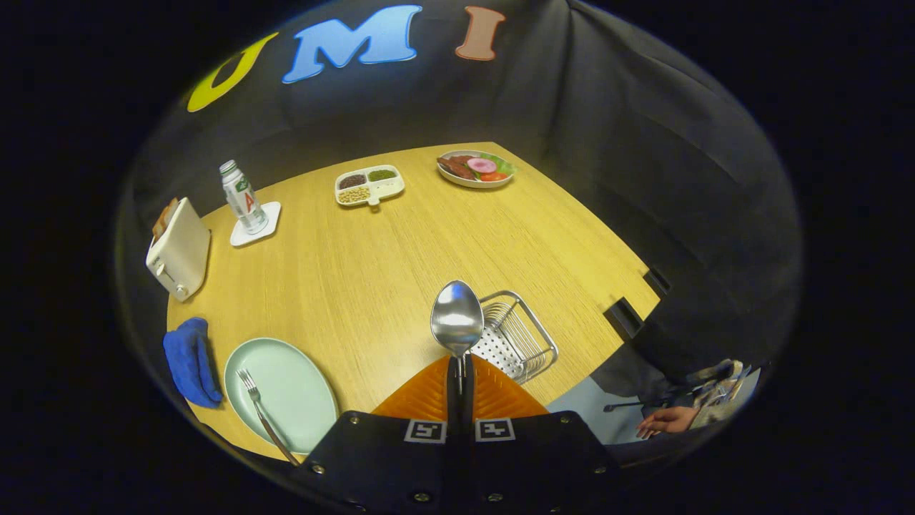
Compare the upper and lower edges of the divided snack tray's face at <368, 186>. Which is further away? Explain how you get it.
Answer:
Normal (right, down, forward): x=0.13, y=-0.59, z=-0.79
Result: Upper
